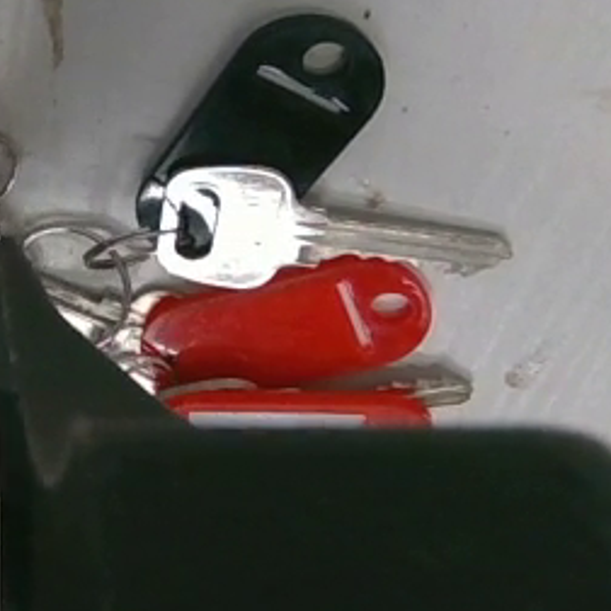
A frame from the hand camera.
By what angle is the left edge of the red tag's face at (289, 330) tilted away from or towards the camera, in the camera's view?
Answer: away from the camera by 1 degree
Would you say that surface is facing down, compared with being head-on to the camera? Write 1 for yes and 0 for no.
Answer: 1
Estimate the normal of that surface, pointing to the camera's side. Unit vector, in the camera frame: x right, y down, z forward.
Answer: [0.00, 0.60, -0.80]
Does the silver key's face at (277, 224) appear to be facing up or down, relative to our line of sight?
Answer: down
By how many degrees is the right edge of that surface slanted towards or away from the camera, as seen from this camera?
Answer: away from the camera by 4 degrees
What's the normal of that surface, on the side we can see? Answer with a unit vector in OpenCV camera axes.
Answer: [0.08, 0.64, -0.77]
